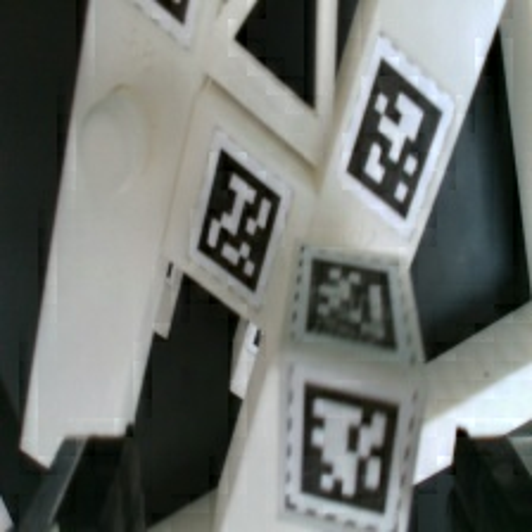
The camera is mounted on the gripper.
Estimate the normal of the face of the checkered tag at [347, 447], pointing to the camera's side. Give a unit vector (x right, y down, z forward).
[-0.19, 0.43, -0.88]
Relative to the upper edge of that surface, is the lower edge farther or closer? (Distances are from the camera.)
farther
